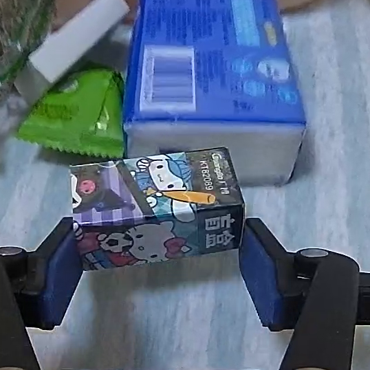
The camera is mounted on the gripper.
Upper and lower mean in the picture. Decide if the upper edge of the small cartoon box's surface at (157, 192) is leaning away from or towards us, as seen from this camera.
away from us
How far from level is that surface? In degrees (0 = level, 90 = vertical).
3 degrees
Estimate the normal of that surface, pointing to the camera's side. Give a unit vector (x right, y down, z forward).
x=-0.02, y=-0.60, z=-0.80
